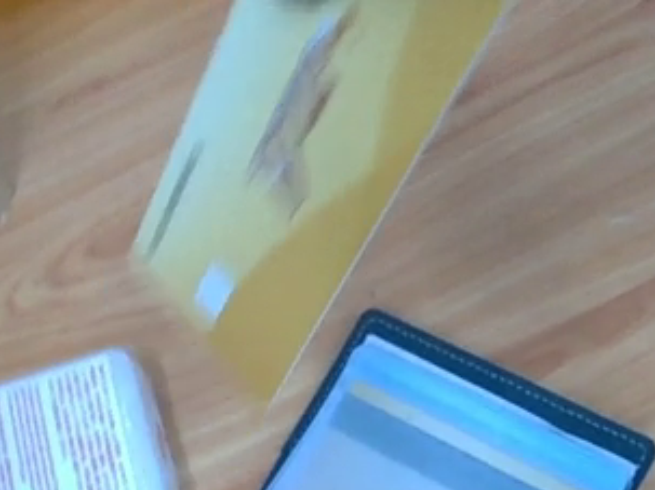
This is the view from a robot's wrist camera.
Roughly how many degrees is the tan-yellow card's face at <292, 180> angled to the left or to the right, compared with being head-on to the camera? 41° left
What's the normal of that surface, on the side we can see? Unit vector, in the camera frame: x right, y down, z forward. [-0.63, -0.05, -0.78]
